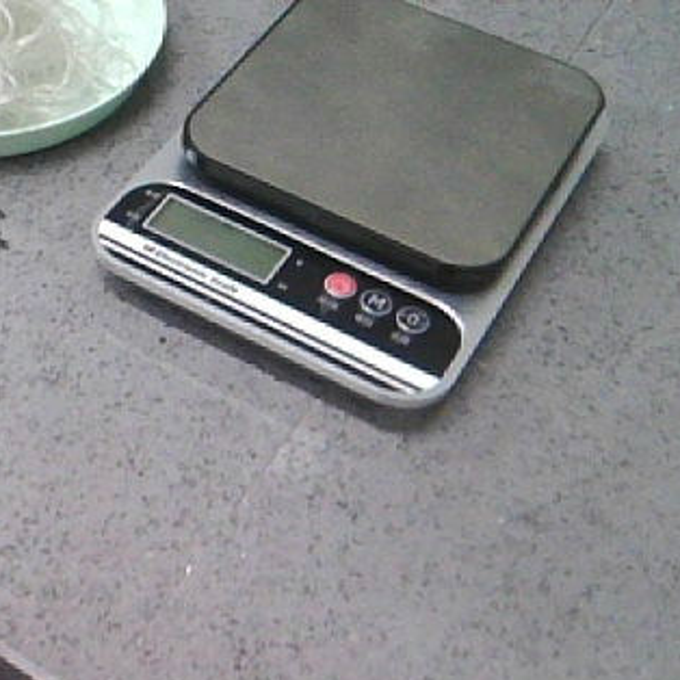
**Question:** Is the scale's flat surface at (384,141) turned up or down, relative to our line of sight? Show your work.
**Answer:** Normal (right, down, forward): x=0.24, y=-0.64, z=-0.73
Result: up

